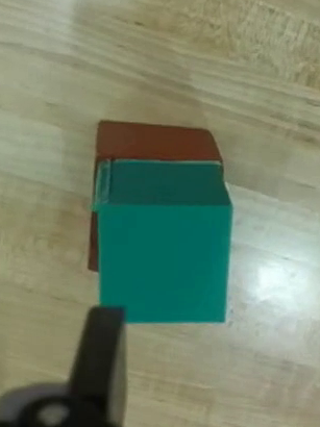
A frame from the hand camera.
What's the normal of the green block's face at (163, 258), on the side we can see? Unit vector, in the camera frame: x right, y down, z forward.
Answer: [-0.02, 0.24, -0.97]
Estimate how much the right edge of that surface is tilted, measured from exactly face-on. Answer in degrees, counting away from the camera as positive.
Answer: -1
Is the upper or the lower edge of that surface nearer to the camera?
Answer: upper
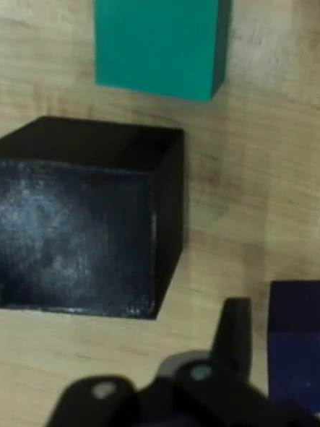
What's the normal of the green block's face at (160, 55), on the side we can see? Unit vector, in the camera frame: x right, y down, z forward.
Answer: [-0.22, 0.39, -0.89]
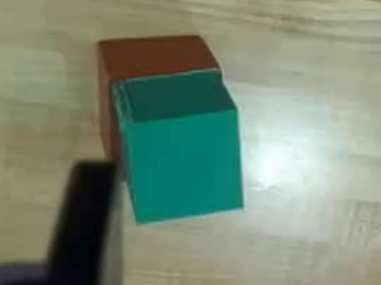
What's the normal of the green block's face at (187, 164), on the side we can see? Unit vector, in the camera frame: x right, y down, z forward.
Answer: [0.11, 0.18, -0.98]
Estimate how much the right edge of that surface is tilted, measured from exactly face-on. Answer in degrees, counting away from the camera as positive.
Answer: 6
